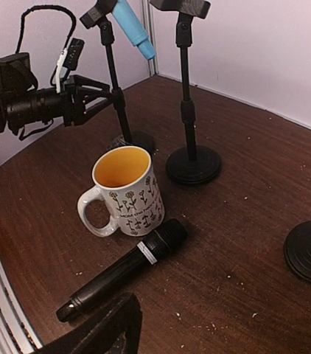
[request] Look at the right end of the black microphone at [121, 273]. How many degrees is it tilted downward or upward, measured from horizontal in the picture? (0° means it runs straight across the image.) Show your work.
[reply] Ends: right [183, 226]; left [58, 319]
Result: 37° up
